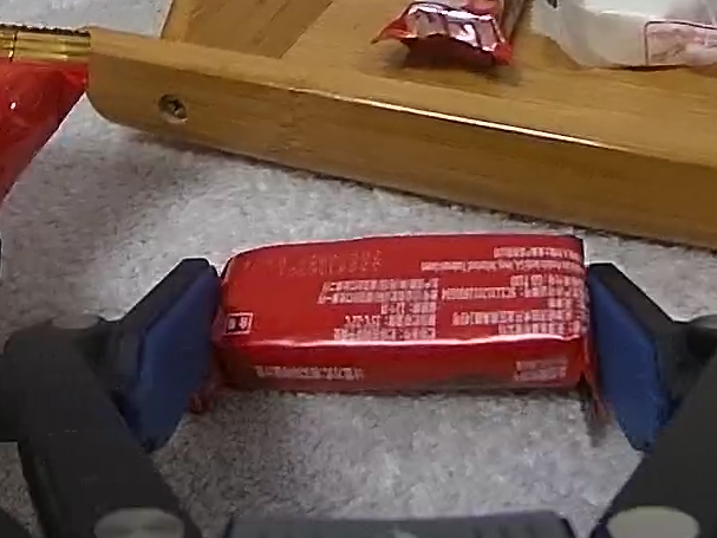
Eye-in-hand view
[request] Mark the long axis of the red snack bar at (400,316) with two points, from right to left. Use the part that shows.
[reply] (587,308) and (214,316)
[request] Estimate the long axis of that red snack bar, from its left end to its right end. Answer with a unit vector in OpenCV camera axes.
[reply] x=0.98, y=-0.02, z=-0.19
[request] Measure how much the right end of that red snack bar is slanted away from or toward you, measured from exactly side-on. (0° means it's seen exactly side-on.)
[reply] Toward by 9°.
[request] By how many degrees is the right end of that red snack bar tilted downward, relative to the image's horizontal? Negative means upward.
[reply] -1
